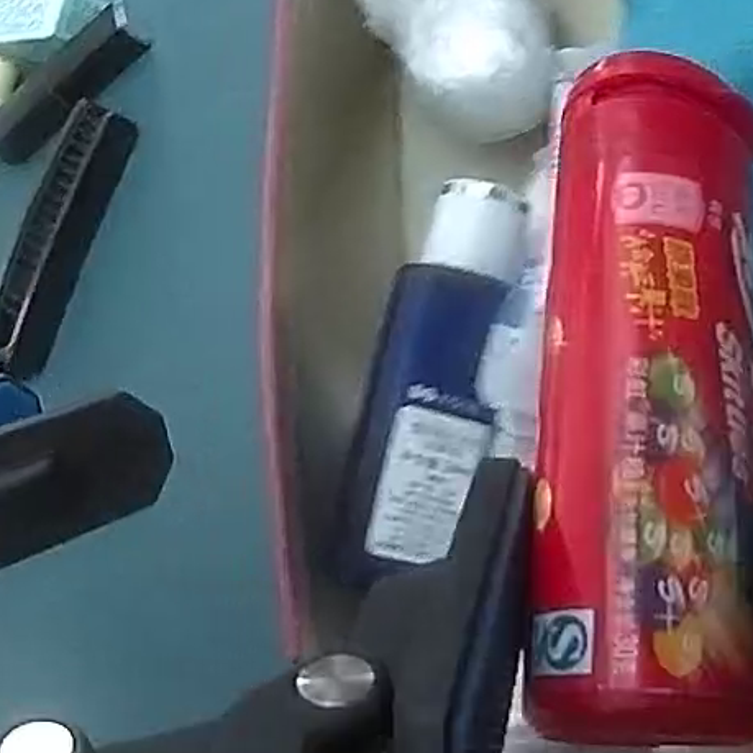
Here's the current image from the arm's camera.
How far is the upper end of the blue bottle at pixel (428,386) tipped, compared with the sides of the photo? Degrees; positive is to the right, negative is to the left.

15

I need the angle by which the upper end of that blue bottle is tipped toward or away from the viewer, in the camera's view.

Away by 6°.

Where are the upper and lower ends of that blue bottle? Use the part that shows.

(485,182) and (375,591)

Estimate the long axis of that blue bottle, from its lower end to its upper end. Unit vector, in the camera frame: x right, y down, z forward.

(0.27, -0.96, 0.09)

